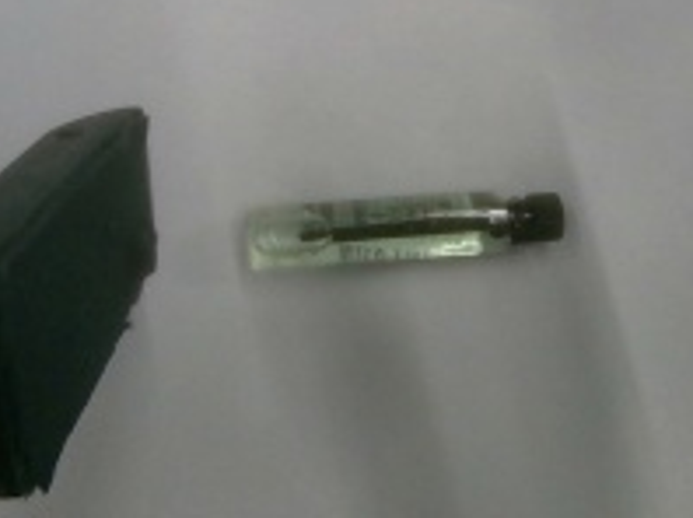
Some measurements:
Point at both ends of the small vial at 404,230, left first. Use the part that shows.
247,239 and 563,219
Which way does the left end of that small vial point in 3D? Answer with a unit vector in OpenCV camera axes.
(-1.00, 0.06, 0.01)
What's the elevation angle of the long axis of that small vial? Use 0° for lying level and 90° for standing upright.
2 degrees
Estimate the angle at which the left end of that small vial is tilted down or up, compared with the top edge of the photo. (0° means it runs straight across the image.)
down by 4 degrees
